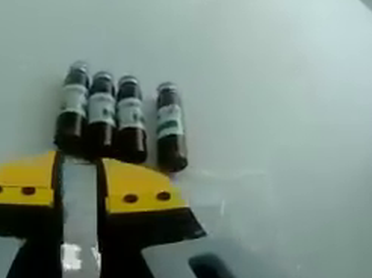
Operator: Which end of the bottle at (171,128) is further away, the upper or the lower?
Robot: the upper end
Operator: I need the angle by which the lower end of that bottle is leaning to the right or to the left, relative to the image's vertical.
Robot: 3° to the right
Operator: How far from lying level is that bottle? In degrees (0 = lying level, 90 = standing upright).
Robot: 2°
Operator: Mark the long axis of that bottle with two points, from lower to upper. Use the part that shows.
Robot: (172,172) and (168,83)
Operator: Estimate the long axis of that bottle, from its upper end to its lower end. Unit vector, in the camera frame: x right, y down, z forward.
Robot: (0.09, 0.81, -0.58)
